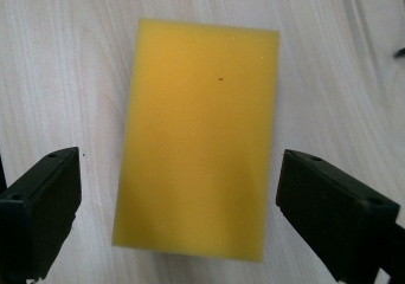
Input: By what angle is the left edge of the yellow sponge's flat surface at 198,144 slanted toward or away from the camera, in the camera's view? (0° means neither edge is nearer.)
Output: toward the camera by 8 degrees
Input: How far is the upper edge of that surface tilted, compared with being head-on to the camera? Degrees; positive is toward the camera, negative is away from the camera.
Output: -3
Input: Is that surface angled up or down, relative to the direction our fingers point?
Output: up
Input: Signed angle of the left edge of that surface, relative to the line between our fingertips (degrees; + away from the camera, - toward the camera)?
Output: 2
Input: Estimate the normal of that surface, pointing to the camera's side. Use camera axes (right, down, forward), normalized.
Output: x=0.15, y=-0.06, z=-0.99
